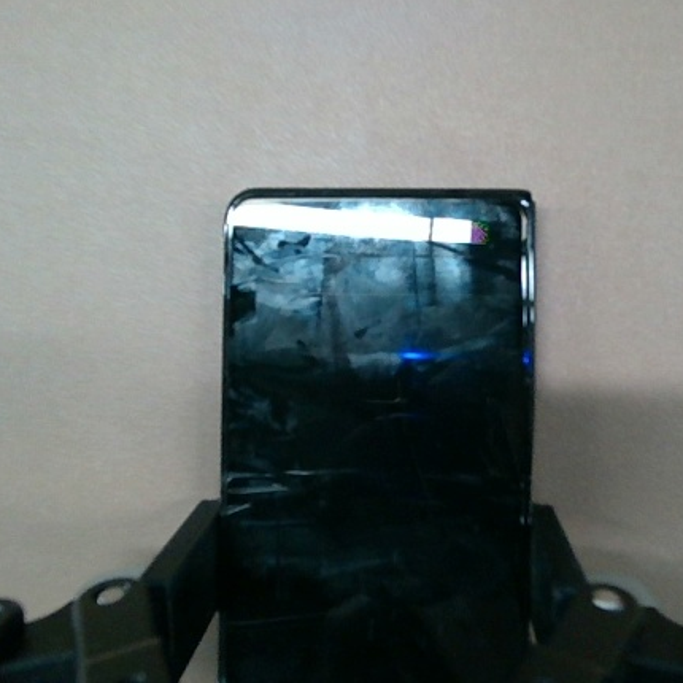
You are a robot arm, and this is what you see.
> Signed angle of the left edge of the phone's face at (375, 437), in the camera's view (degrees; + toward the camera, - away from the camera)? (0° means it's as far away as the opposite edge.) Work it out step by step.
Normal (right, down, forward): [-0.13, 0.03, -0.99]
Result: -5
